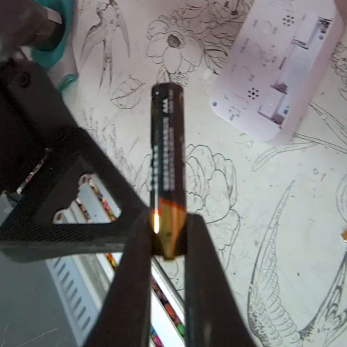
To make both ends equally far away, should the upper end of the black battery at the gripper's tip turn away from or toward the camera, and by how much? Turn it 8 degrees toward the camera
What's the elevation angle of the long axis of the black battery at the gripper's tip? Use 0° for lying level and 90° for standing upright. 4 degrees
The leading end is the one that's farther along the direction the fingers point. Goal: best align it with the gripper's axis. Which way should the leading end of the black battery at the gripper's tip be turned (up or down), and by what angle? Turn it 38 degrees down
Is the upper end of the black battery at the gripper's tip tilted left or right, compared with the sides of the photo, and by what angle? 0 degrees
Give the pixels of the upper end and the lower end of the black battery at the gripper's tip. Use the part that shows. (167,83) and (167,259)
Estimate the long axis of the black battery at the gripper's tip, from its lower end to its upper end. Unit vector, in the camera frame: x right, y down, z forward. x=-0.01, y=-0.99, z=0.11
